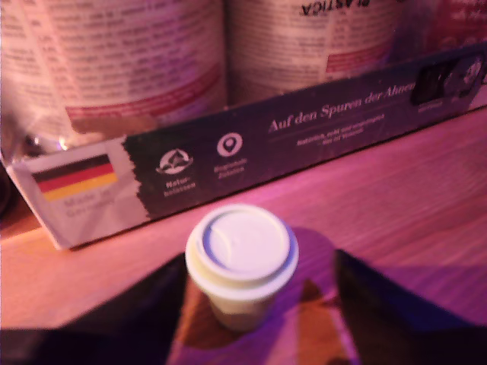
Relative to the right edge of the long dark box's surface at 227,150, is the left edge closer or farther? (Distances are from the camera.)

closer

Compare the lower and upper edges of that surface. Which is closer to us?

the upper edge

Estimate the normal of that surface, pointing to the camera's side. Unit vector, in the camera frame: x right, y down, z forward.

[0.44, 0.63, -0.64]

